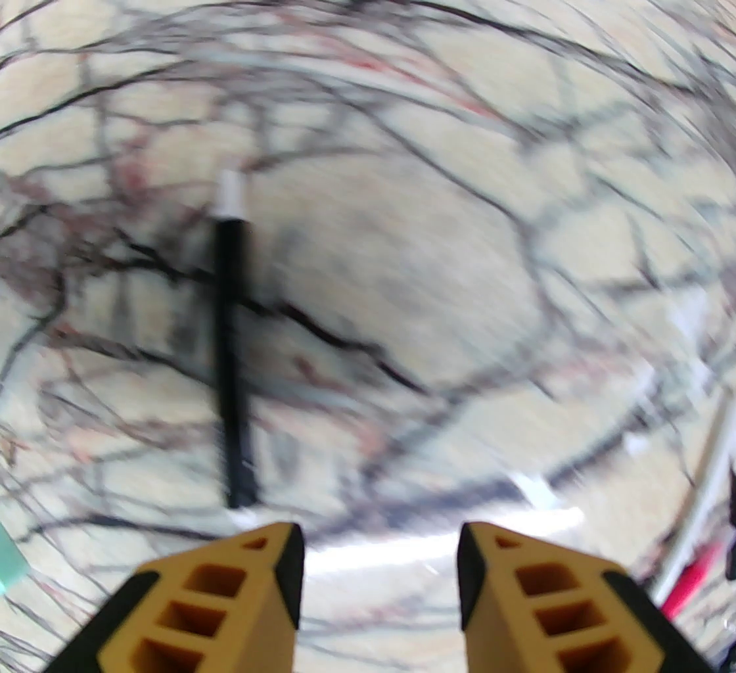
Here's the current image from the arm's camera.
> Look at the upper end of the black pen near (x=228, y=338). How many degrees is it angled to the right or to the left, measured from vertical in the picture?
2° left
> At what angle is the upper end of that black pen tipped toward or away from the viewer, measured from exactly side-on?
1° away
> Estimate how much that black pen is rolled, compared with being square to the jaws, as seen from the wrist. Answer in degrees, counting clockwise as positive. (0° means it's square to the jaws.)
-2
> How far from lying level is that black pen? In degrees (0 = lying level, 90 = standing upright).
2°
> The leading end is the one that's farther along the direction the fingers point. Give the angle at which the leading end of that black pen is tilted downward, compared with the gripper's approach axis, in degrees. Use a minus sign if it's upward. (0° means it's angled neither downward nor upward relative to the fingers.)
-61
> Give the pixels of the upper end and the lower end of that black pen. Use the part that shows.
(x=232, y=167) and (x=242, y=507)
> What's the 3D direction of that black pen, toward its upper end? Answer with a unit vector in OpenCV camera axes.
(-0.03, -1.00, 0.00)
